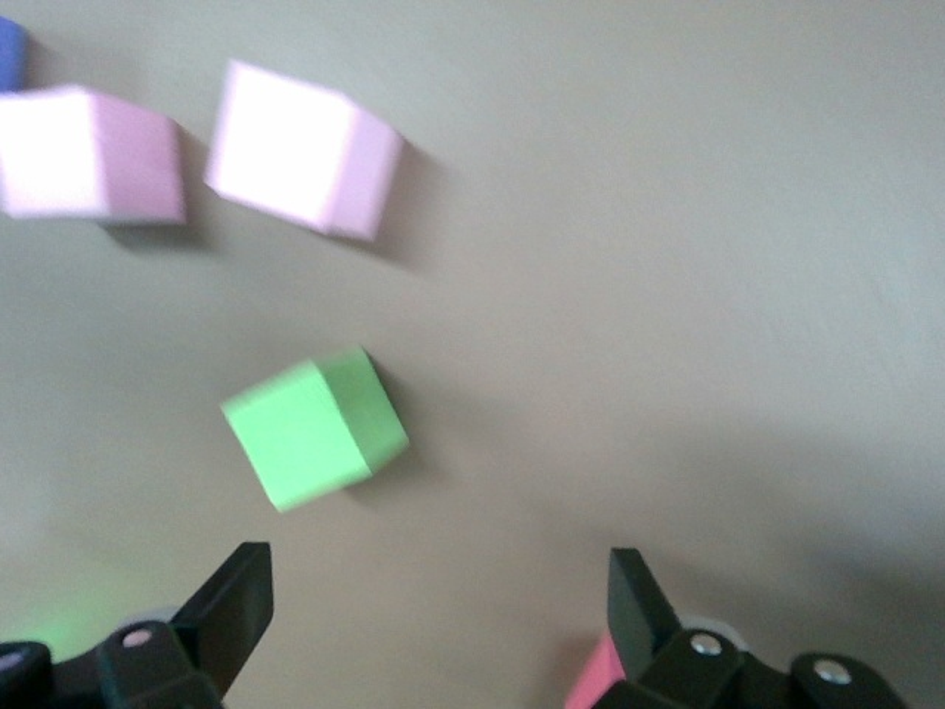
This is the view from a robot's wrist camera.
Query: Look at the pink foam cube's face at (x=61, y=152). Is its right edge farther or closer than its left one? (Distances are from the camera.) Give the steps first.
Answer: Normal (right, down, forward): [-0.20, 0.15, -0.97]
Result: closer
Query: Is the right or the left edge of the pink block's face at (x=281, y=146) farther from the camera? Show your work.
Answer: Normal (right, down, forward): [-0.20, 0.16, -0.97]
Result: the left edge
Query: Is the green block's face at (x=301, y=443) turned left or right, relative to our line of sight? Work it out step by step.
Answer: Normal (right, down, forward): [-0.19, 0.16, -0.97]
Result: left
